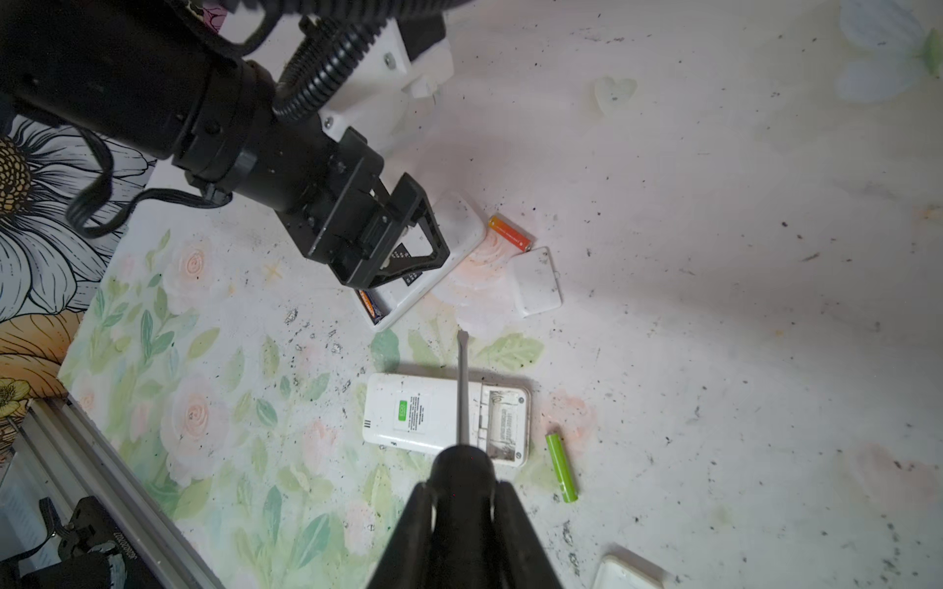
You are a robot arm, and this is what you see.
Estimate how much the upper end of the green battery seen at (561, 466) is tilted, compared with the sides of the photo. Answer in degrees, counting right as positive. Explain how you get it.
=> Ends: upper (551, 432); lower (571, 502)
Result: -16
